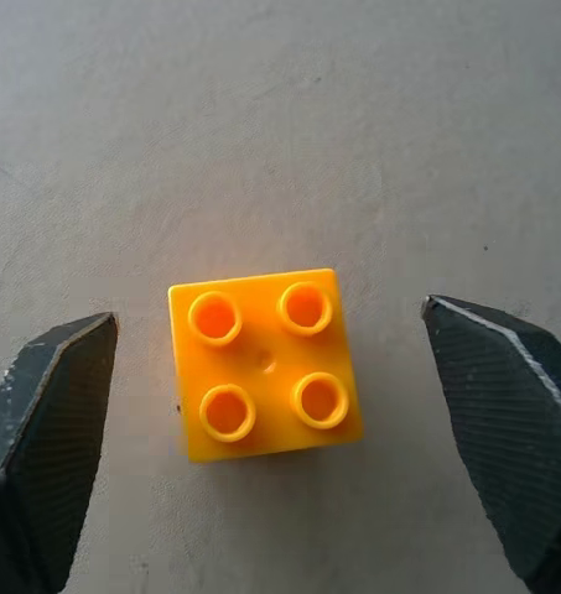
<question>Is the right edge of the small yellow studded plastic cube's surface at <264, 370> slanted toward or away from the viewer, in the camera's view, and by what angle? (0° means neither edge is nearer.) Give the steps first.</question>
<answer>Normal (right, down, forward): x=0.15, y=-0.26, z=-0.95
Result: 7 degrees away</answer>
